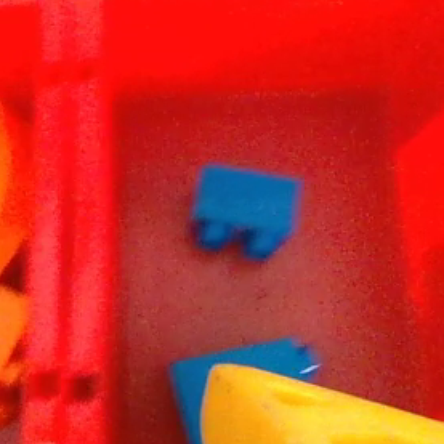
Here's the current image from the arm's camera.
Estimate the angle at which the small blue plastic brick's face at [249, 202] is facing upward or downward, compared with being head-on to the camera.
12 degrees upward
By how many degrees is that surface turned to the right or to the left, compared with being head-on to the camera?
7 degrees to the right
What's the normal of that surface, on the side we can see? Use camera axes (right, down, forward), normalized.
(0.08, -0.19, -0.98)
